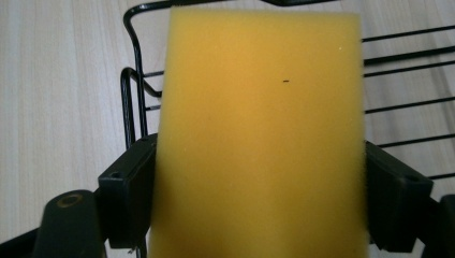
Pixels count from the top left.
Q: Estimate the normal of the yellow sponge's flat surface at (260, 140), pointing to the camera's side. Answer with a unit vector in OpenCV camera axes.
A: [0.00, -0.09, -1.00]
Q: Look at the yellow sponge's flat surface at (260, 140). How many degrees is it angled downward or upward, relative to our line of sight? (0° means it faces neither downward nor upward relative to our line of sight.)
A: 2 degrees up
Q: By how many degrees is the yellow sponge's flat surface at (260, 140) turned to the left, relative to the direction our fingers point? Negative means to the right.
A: 1
